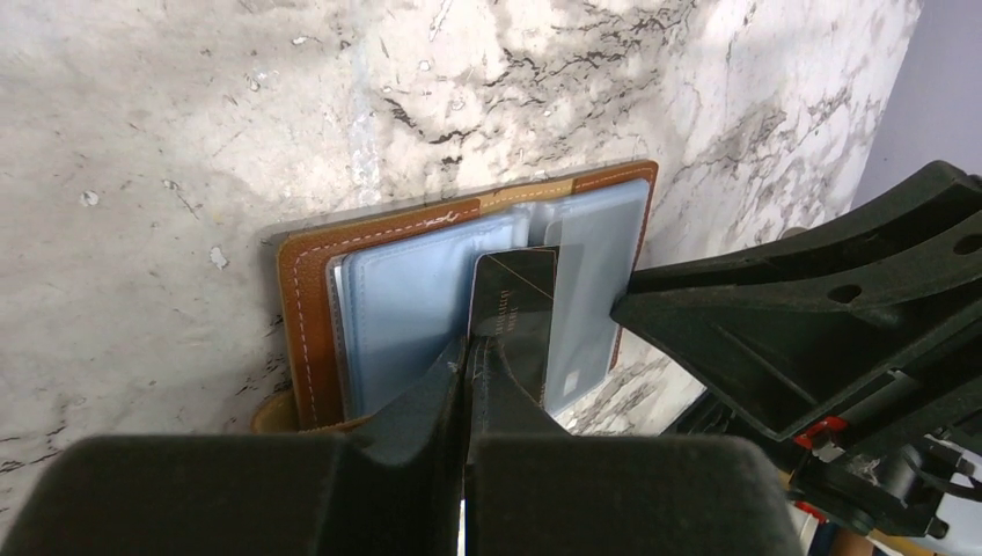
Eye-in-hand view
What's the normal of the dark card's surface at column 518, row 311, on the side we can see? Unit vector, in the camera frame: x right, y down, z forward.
x=0.64, y=0.33, z=-0.69
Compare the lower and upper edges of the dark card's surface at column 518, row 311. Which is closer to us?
upper
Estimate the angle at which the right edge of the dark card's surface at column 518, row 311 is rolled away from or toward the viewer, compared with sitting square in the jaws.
40 degrees away
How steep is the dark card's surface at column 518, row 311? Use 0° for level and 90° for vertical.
4 degrees
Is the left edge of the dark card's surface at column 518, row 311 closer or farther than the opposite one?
closer
